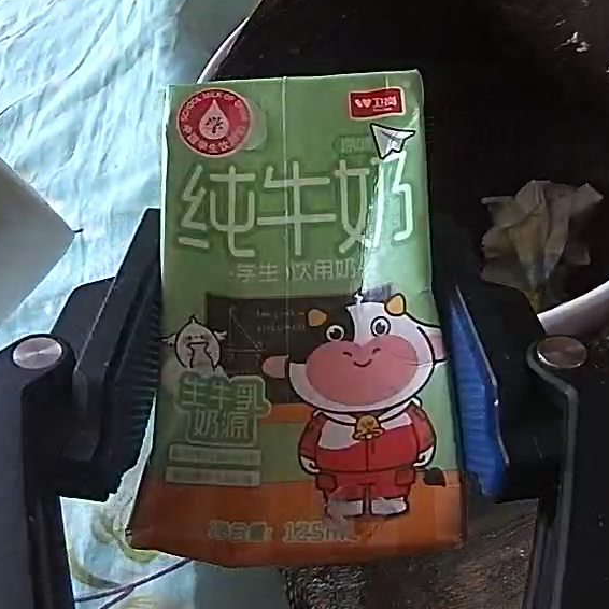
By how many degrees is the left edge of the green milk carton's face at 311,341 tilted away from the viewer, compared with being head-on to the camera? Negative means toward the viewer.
5
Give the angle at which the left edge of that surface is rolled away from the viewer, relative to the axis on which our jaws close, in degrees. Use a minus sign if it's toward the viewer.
7
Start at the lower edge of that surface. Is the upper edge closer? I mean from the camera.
No.
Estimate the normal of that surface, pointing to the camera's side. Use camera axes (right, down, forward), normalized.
[-0.10, -0.22, -0.97]
